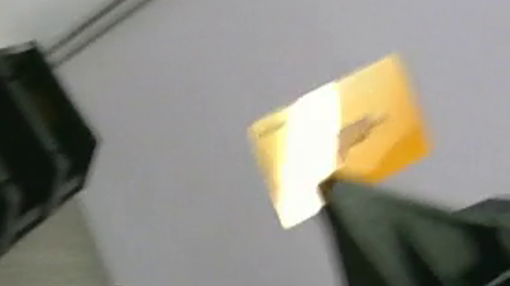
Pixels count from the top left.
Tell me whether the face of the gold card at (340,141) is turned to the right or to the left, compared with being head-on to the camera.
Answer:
right
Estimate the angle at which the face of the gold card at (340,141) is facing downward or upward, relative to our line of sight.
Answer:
7° up
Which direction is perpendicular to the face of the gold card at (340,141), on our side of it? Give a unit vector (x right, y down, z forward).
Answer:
[0.48, -0.10, -0.87]
